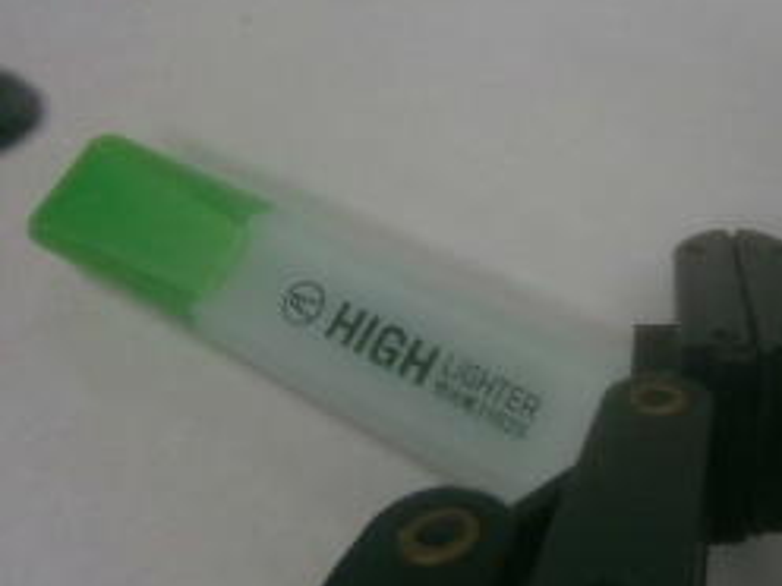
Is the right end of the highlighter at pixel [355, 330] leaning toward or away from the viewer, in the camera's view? Toward
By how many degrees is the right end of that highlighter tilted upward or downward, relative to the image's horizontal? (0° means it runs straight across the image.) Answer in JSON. {"direction": "down", "degrees": 27}
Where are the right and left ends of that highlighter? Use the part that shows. [587, 448] and [61, 181]
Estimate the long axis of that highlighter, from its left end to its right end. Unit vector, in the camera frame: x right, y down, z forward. (0.78, 0.42, -0.46)
